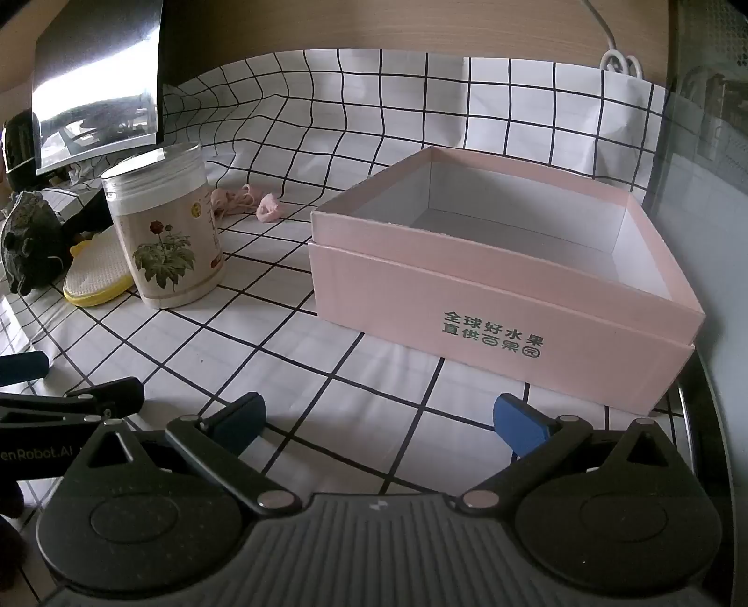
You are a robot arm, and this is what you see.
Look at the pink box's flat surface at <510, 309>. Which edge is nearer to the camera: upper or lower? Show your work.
Normal (right, down, forward): x=-0.43, y=0.49, z=-0.76
Result: Upper.
